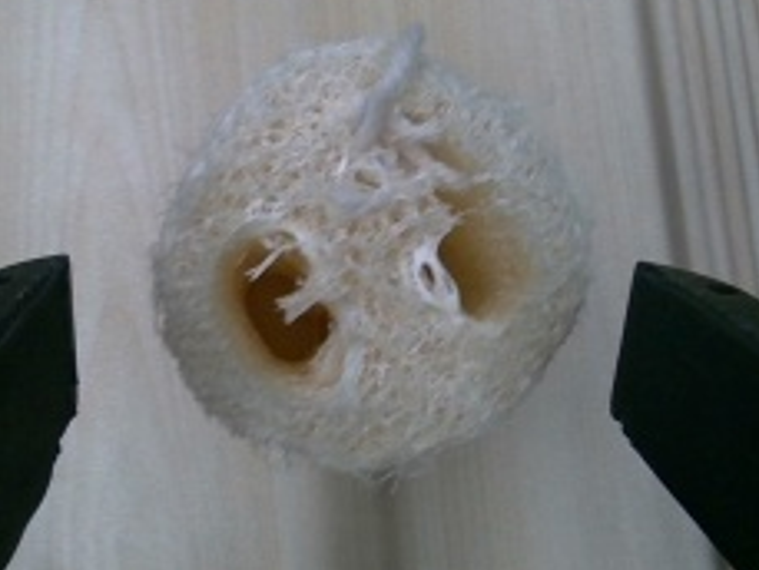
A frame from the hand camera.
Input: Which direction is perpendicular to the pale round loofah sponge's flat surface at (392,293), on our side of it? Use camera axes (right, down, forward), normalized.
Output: [0.12, 0.11, -0.99]
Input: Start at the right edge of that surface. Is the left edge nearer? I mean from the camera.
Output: Yes.
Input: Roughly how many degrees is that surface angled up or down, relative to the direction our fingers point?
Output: 15 degrees up.
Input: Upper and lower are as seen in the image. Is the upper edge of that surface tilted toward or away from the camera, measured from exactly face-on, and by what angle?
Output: 7 degrees toward.
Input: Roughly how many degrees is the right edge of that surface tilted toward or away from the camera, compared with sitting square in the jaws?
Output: 2 degrees toward.
